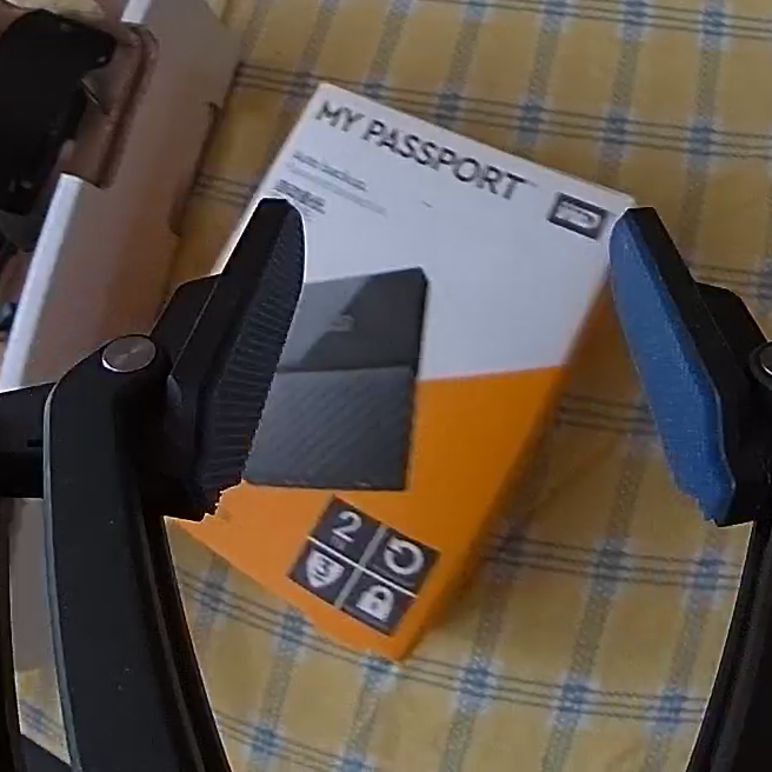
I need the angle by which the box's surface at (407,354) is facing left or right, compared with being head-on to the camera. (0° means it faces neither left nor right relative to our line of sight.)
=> Left by 14°
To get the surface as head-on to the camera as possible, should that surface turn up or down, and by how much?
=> Turn it down by 6°
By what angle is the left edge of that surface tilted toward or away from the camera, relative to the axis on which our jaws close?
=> Away by 10°
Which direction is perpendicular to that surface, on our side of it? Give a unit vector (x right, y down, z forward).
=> (-0.26, -0.07, -0.96)
